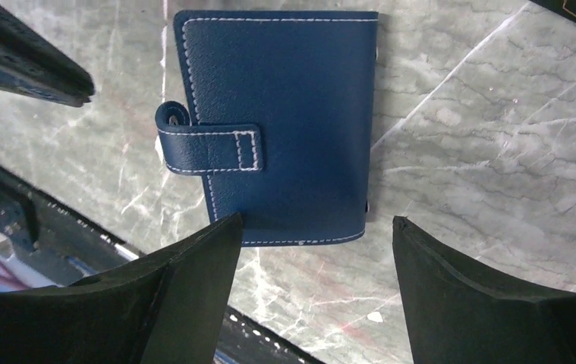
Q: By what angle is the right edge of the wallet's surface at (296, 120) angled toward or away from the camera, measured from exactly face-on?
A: Away by 3°.
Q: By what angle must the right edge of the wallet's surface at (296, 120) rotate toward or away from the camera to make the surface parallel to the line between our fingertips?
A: Turn it toward the camera by 8°.
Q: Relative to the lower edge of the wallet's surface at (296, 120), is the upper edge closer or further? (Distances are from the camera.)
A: Closer.
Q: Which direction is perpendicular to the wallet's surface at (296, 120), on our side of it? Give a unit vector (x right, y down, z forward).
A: (0.03, 0.44, -0.90)
